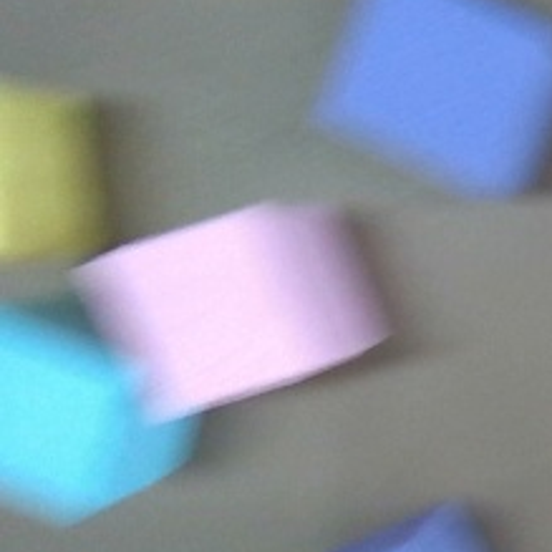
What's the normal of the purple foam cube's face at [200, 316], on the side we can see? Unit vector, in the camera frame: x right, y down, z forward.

[-0.41, 0.07, -0.91]

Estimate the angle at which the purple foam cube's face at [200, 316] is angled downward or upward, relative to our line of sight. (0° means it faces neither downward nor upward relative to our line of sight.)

Downward by 7 degrees

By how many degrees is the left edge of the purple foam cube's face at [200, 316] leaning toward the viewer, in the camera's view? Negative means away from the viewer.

-27

